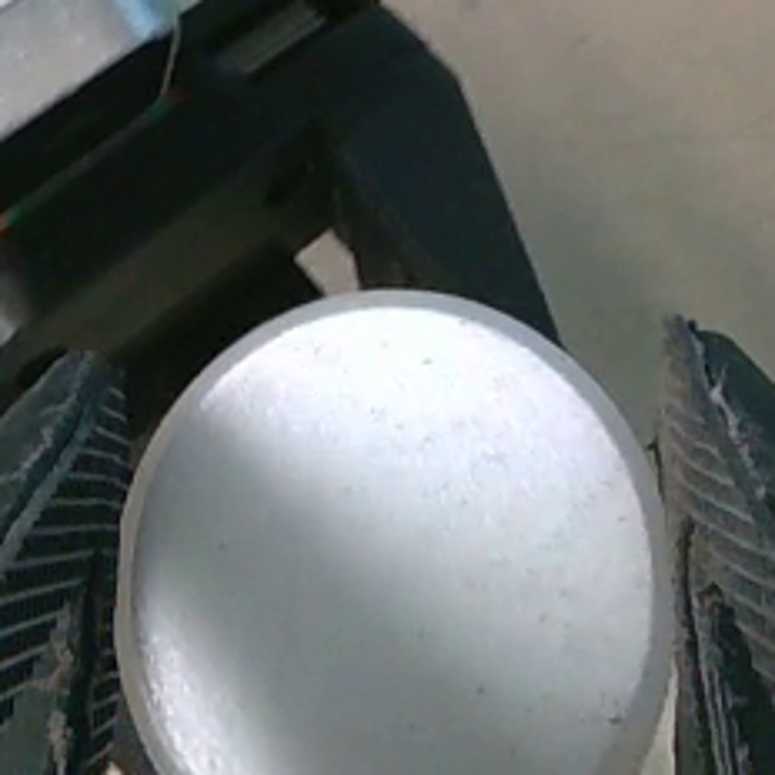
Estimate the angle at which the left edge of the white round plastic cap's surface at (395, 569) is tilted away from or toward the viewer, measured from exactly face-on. 1 deg away
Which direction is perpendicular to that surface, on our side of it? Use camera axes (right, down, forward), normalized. [-0.03, -0.21, -0.98]
